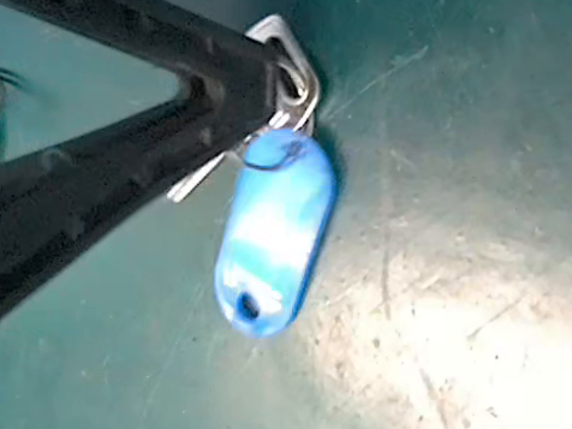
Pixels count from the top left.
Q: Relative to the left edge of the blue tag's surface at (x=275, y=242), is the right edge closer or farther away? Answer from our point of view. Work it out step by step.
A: Normal (right, down, forward): [-0.56, 0.25, -0.79]
Result: closer
